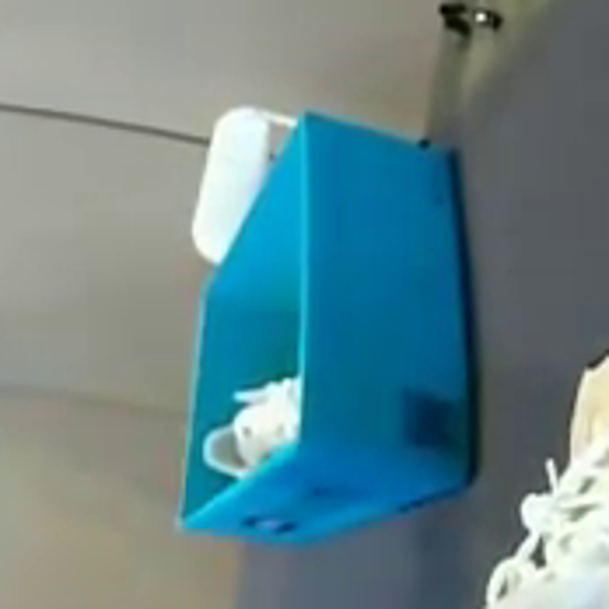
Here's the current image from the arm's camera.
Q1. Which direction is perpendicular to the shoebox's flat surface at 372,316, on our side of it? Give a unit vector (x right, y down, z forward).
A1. (0.37, -0.42, -0.83)

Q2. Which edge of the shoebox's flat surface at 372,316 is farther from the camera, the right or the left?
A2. The right edge.

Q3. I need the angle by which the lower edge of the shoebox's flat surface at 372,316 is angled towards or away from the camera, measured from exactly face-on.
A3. 27 degrees towards the camera.

